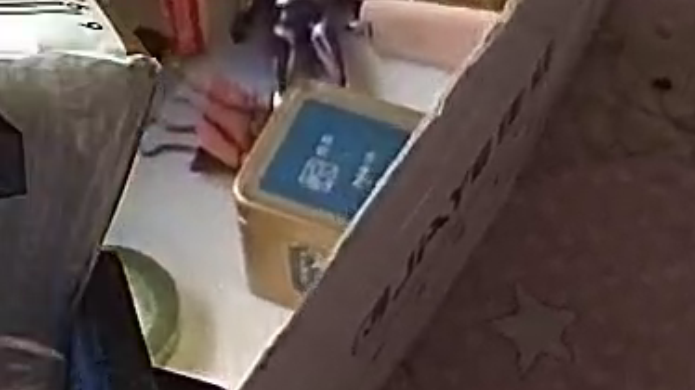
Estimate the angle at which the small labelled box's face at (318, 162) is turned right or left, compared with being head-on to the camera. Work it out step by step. Normal (right, down, forward): x=0.00, y=-0.55, z=-0.83
Result: left by 2 degrees
